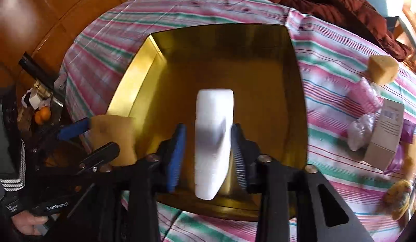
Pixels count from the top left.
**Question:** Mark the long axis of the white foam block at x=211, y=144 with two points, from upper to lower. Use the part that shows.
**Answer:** x=216, y=88 and x=206, y=200

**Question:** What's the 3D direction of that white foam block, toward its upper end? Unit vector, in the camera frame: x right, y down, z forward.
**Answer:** [0.08, -0.99, -0.14]

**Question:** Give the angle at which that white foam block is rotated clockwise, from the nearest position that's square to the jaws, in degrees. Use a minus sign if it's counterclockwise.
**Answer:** 4

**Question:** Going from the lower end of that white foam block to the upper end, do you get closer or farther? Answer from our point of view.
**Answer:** closer

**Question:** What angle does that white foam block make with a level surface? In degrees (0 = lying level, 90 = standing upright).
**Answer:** 28°

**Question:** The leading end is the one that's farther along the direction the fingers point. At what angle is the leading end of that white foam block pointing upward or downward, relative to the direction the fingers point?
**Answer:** 71° up

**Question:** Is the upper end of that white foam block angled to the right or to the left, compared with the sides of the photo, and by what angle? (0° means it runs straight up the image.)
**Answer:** 5° right

